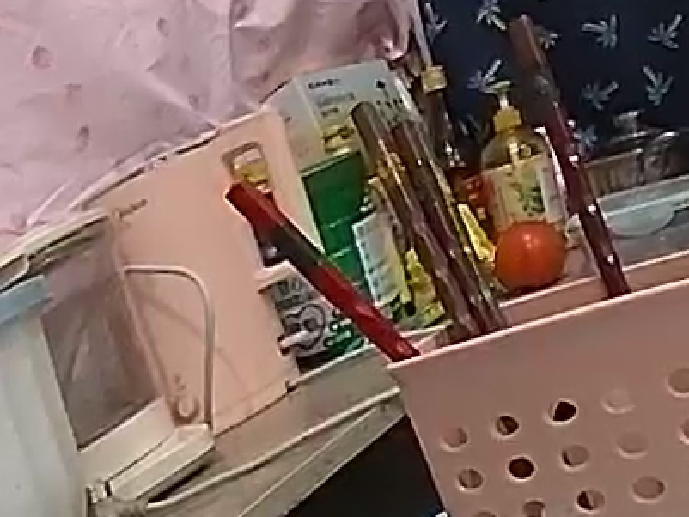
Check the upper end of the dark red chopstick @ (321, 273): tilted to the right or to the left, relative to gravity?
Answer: To the left
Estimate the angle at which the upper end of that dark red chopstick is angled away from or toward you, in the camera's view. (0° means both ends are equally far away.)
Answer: Toward me by 2°
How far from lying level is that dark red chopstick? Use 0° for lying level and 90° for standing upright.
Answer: 66°
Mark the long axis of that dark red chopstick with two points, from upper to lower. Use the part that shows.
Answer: (234, 182) and (410, 364)
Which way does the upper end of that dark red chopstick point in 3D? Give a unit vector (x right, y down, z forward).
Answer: (-0.70, -0.71, -0.05)
